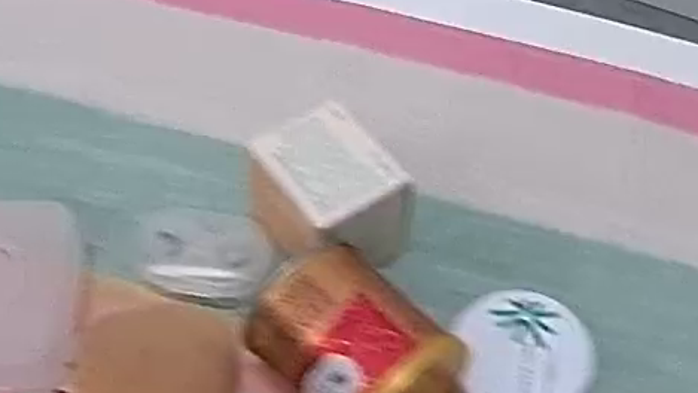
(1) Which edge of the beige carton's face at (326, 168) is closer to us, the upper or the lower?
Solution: Lower
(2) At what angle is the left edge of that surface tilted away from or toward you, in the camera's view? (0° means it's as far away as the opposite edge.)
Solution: 0 degrees
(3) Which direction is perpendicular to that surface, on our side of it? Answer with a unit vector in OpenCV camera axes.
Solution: (0.02, -0.60, -0.80)
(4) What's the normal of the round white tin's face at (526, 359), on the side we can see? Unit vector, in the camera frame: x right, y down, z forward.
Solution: (0.04, -0.60, -0.80)
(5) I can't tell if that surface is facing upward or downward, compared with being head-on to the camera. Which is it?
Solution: Up
